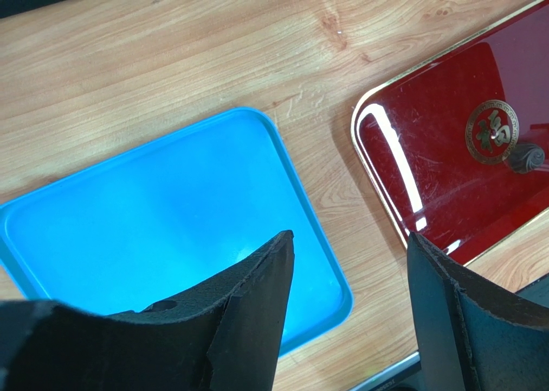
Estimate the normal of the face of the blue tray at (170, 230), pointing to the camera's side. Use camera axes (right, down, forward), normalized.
(0.08, 0.18, -0.98)
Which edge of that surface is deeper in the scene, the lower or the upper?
lower
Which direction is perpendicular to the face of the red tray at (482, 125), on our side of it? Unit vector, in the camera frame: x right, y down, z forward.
(0.07, 0.18, -0.98)
